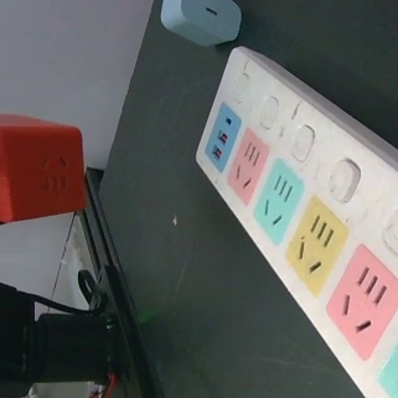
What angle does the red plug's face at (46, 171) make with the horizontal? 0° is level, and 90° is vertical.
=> 65°
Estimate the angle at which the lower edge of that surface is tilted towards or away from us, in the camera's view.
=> 6° away from us
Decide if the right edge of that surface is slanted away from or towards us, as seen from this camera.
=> Away from us
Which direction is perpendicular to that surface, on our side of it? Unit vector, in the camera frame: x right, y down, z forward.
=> x=0.71, y=0.13, z=-0.69
